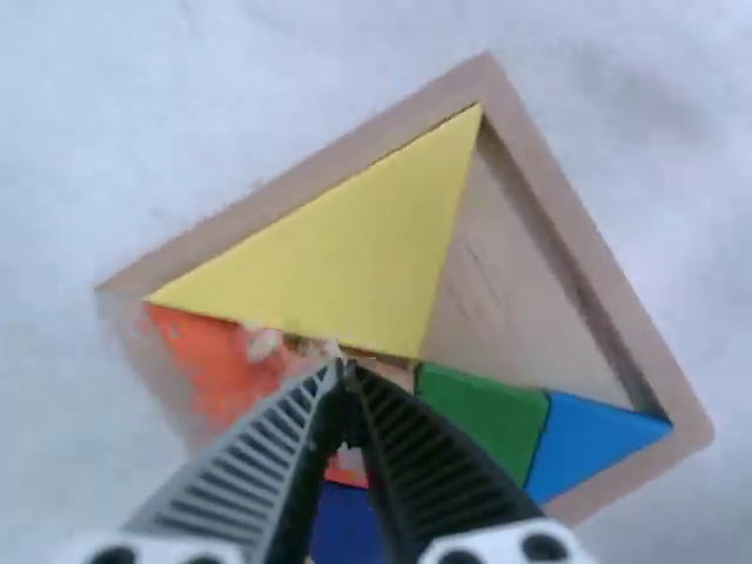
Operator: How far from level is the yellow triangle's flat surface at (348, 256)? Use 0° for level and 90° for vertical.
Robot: 2°
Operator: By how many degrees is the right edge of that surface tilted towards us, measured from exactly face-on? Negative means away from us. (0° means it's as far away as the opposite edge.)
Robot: 0
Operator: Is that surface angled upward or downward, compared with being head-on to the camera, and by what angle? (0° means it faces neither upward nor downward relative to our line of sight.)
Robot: 0°
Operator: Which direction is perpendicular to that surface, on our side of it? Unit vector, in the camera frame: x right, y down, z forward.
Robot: [0.05, 0.04, -1.00]
